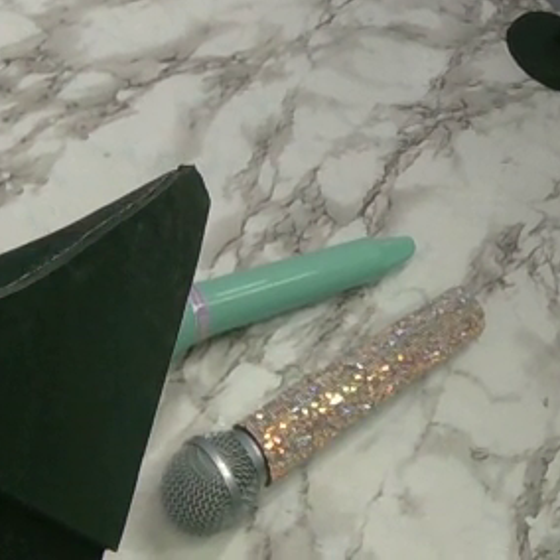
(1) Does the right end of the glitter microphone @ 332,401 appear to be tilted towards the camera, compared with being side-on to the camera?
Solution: No
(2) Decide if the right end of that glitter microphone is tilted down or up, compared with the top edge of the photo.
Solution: Up
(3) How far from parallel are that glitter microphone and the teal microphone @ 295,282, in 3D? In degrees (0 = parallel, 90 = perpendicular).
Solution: 10°
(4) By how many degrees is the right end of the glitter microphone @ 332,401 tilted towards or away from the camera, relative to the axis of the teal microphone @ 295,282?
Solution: Away from the camera by 2°
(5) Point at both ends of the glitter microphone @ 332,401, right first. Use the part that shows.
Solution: 476,301 and 168,516
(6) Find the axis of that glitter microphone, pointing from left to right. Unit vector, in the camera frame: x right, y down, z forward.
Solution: x=0.78, y=-0.39, z=0.49
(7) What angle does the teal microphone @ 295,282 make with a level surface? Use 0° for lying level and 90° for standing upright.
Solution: 4°
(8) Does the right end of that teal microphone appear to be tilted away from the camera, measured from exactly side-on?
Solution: Yes
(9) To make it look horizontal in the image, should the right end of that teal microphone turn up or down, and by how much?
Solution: Turn it down by 18°
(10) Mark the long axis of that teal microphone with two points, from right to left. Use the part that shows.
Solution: 414,245 and 166,323
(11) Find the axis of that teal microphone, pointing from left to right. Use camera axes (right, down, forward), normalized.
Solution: x=0.87, y=-0.25, z=0.43
